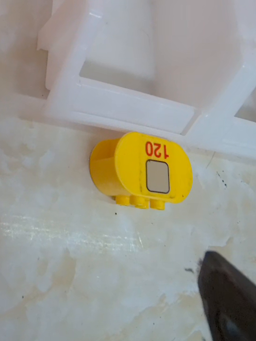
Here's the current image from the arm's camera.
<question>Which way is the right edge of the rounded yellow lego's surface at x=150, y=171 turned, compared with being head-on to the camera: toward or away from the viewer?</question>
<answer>Away from the viewer.</answer>
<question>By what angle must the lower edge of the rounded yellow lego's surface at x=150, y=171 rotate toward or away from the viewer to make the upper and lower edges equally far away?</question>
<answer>Turn it away from the viewer by 6°.</answer>
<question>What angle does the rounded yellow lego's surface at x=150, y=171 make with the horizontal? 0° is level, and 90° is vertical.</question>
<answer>0°.</answer>
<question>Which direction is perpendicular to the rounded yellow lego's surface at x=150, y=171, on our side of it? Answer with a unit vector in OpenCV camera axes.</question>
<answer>x=0.59, y=-0.08, z=-0.80</answer>
